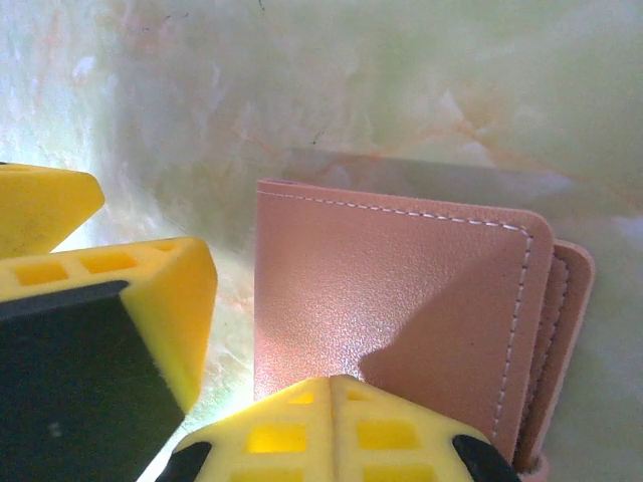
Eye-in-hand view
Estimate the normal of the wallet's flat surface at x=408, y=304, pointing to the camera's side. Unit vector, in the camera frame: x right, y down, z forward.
(-0.64, 0.16, -0.75)

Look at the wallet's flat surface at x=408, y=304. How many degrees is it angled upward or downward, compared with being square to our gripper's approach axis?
up by 14°

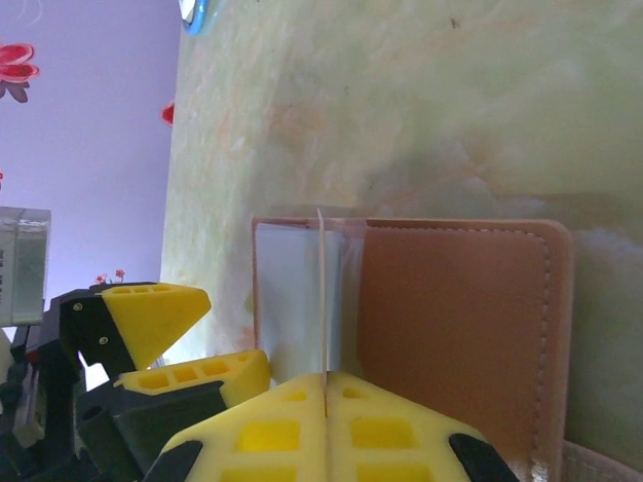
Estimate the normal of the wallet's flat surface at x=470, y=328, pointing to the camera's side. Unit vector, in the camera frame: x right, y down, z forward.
(-0.85, 0.01, -0.52)

